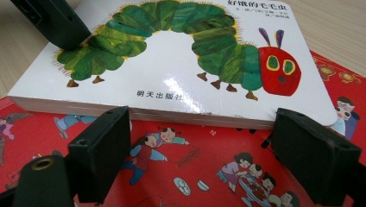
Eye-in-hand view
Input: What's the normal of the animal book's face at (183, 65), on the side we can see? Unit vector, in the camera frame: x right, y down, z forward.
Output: x=0.03, y=-0.56, z=-0.83
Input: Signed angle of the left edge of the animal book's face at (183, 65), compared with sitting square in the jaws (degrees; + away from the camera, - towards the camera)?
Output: -1
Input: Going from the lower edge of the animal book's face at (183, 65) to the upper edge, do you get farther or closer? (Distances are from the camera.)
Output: Farther
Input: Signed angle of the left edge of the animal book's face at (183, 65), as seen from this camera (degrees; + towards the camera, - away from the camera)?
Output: 3
